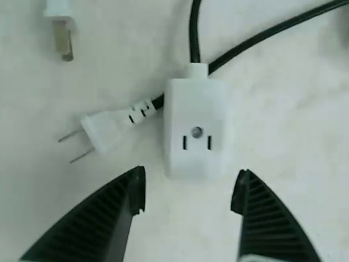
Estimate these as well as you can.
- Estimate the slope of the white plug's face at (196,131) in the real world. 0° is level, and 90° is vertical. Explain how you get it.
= Normal (right, down, forward): (0.02, 0.06, -1.00)
Up: (0.00, 0.09, -1.00)
Result: 2 deg
